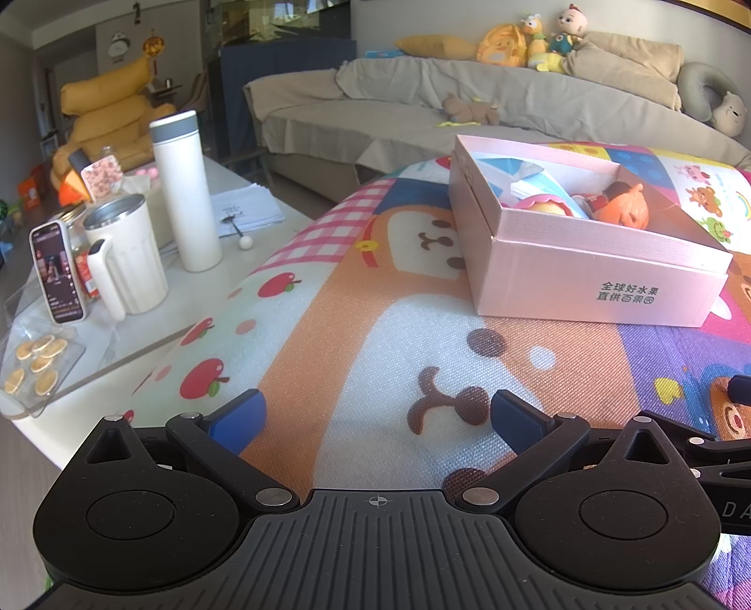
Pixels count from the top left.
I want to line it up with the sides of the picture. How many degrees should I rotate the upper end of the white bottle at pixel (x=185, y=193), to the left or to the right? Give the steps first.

Ends: upper (x=172, y=115); lower (x=203, y=270)
Result: Turn it right by 11°.

